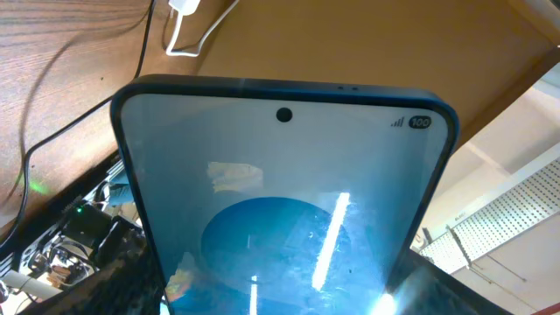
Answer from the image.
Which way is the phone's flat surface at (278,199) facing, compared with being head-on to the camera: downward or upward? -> Downward.
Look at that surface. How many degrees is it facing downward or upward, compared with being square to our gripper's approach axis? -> 1 degree downward.
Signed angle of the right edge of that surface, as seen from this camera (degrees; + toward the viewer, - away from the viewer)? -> 2
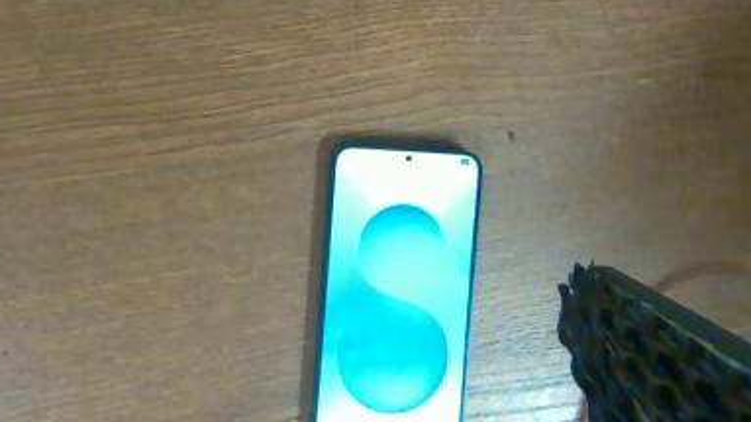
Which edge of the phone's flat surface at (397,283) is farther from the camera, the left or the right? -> The right edge.
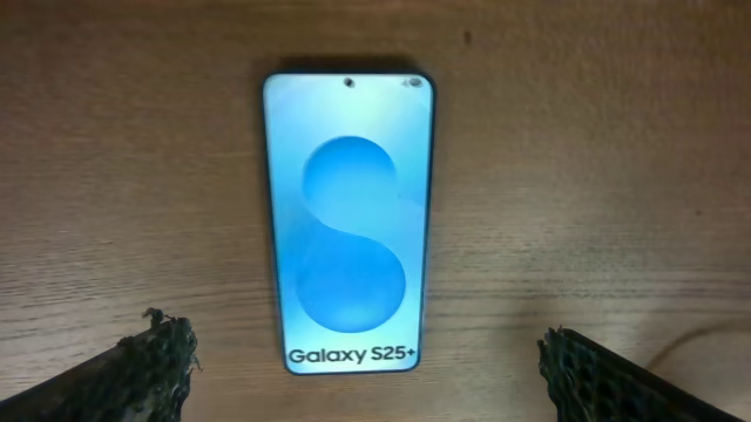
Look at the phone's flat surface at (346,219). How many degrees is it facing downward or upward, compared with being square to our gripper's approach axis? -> 8 degrees upward.
